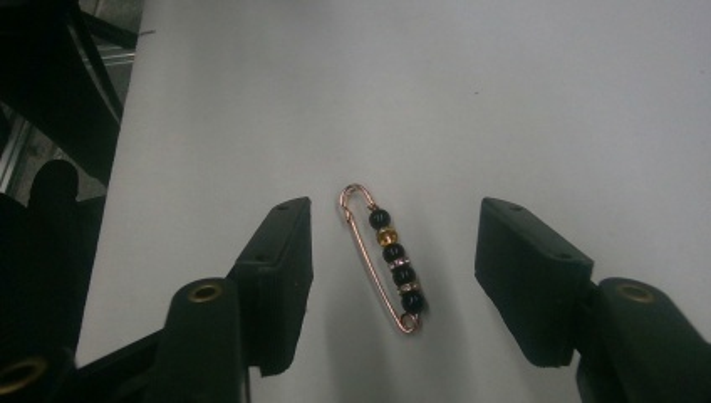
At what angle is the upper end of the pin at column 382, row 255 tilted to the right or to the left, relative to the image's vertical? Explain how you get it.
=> Ends: upper column 350, row 185; lower column 417, row 329
Result: To the left by 25°
